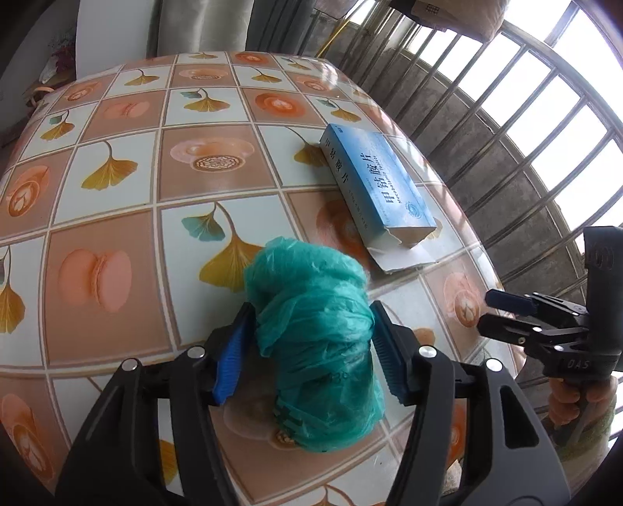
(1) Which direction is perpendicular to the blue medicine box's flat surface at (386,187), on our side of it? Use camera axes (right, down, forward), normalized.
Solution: (0.33, -0.47, -0.82)
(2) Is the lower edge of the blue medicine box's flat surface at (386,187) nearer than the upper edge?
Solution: Yes.
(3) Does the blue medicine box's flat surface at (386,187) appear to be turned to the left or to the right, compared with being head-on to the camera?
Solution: Right.
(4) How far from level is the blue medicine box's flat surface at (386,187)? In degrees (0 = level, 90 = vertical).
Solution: 2°.
